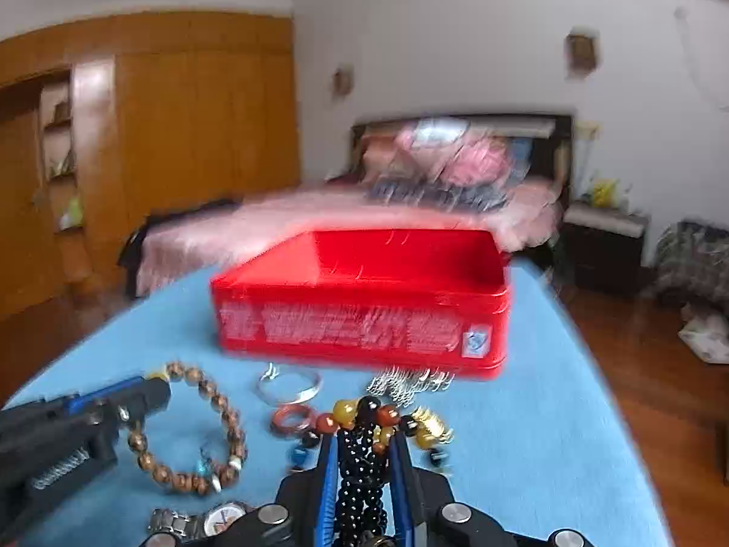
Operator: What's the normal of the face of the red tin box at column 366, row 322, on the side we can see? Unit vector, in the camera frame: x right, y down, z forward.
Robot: (-0.27, 0.28, -0.92)
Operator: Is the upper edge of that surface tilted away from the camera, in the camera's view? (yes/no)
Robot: no
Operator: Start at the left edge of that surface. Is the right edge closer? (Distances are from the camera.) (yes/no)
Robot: yes
